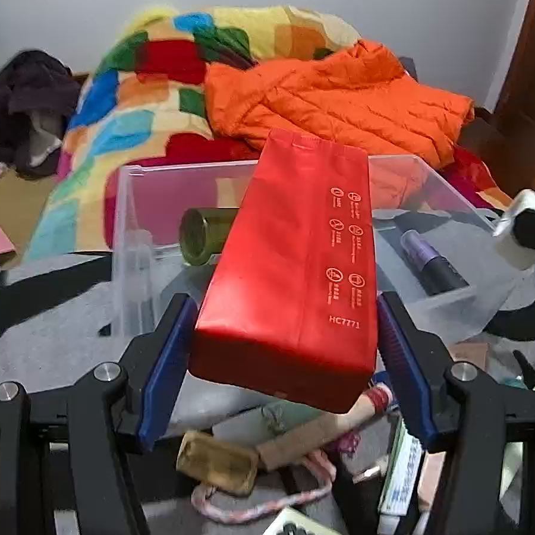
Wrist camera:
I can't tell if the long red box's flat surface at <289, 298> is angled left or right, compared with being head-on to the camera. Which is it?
right
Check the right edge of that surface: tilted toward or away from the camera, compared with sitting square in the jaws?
away
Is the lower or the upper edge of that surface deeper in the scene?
upper
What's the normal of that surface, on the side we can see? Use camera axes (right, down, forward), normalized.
[0.18, -0.53, -0.83]
